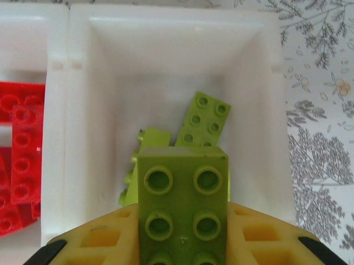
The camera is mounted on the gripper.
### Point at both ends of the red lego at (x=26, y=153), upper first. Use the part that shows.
(x=27, y=104) and (x=25, y=204)

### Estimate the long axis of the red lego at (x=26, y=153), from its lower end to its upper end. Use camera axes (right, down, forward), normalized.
(-0.04, -1.00, 0.08)

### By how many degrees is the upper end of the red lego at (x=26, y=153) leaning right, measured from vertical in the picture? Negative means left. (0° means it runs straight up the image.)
1

